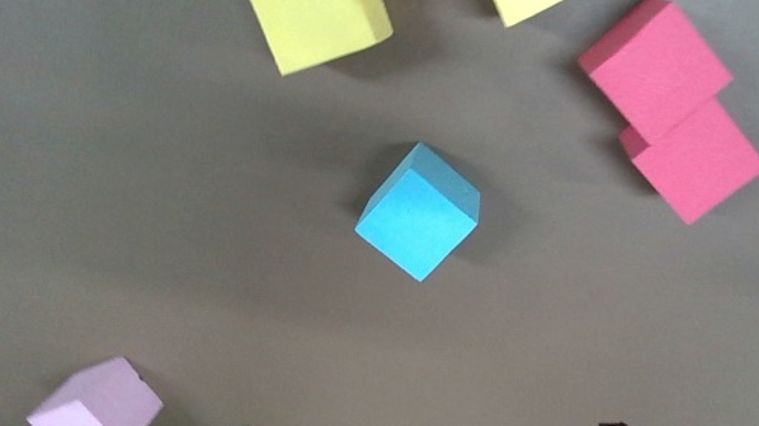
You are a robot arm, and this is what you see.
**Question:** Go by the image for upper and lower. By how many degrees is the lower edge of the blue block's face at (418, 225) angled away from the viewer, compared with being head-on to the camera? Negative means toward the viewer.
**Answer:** 24

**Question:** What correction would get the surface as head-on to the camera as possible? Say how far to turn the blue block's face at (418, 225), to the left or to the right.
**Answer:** Turn it 10 deg to the right.

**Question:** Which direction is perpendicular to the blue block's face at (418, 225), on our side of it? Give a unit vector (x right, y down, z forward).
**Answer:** x=-0.21, y=0.39, z=-0.90

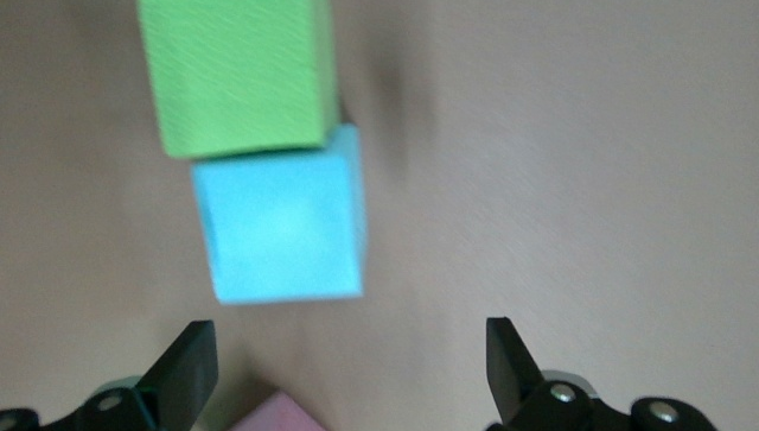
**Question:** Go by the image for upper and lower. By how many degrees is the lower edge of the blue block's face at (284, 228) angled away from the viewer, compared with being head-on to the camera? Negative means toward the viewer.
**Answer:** 23

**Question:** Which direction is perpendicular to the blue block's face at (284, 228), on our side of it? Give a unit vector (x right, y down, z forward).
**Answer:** x=-0.02, y=0.36, z=-0.93

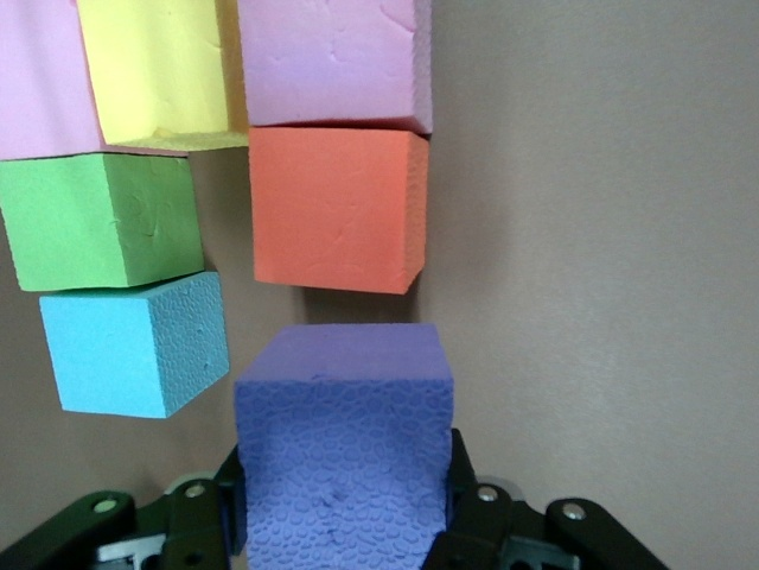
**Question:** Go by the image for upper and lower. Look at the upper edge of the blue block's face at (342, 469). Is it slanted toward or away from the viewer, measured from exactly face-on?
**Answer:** Toward the viewer.

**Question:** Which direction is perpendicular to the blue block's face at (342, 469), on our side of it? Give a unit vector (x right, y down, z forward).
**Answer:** x=-0.03, y=0.12, z=-0.99

